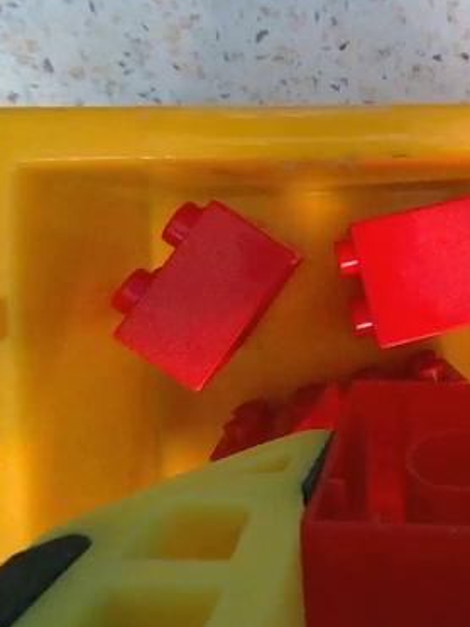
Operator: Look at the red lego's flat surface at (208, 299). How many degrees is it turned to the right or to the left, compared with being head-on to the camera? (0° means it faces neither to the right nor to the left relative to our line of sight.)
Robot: left by 9 degrees
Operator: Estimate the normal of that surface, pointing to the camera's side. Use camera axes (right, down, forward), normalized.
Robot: [-0.13, 0.04, -0.99]
